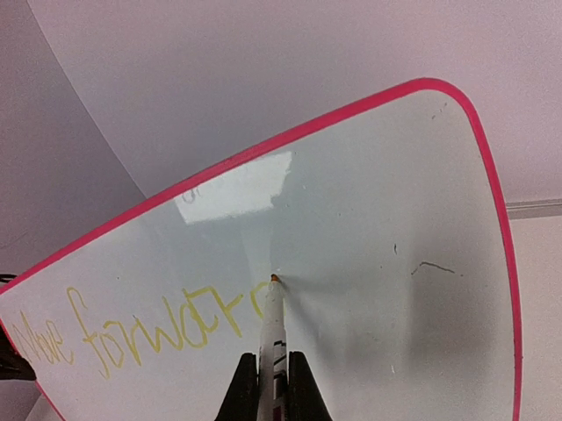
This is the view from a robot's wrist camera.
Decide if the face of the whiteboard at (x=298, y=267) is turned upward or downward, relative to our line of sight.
down
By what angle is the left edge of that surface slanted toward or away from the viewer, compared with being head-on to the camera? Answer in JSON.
{"direction": "away", "degrees": 6}
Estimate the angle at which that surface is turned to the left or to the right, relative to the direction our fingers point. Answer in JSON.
{"direction": "left", "degrees": 10}
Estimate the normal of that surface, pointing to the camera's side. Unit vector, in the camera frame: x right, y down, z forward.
(-0.15, 0.11, -0.98)
